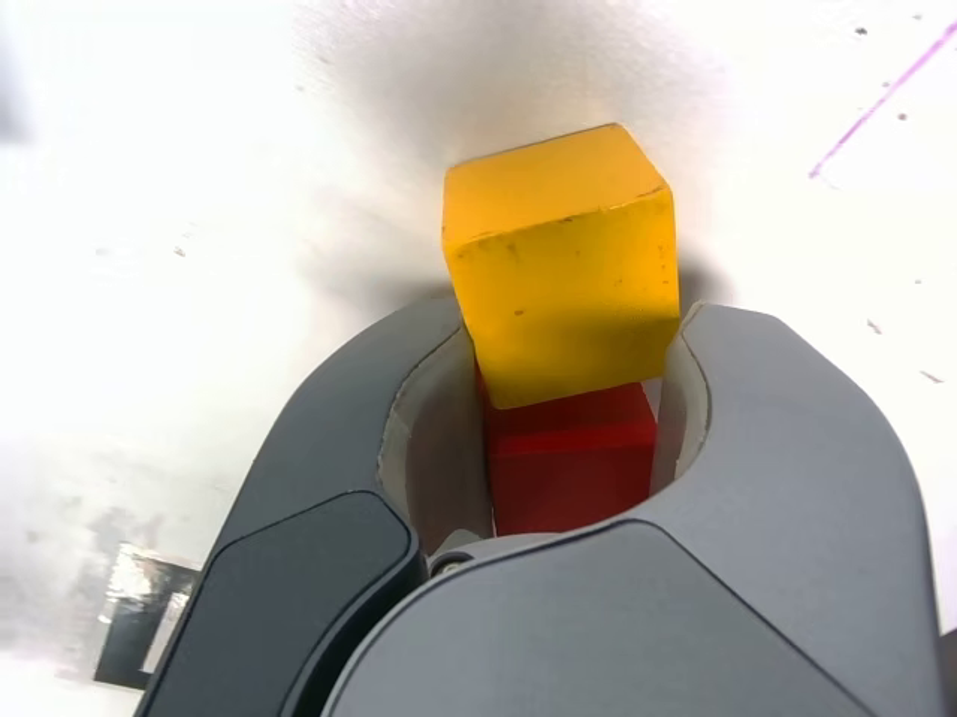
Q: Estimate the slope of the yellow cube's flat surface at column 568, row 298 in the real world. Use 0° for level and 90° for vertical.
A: 3 degrees
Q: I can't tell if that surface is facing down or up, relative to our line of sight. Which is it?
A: down
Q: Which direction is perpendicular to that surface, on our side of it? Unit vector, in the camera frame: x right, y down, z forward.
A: (0.01, 0.54, -0.84)
